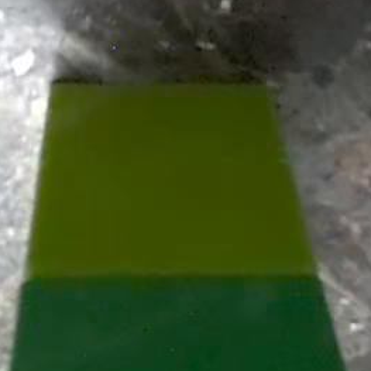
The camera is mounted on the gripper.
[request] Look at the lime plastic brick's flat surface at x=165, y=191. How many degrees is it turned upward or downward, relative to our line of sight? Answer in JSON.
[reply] {"direction": "up", "degrees": 55}
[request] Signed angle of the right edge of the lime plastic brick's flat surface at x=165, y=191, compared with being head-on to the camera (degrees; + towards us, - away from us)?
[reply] -1
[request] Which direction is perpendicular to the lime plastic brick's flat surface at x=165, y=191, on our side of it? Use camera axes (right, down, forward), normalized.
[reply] (0.02, -0.82, -0.57)
